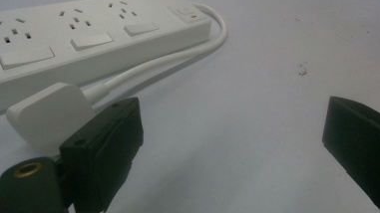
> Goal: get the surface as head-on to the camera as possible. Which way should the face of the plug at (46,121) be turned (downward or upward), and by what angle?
turn it 16° upward
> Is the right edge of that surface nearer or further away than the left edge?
further away
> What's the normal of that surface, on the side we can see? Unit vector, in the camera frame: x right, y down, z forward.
[0.77, 0.21, -0.61]
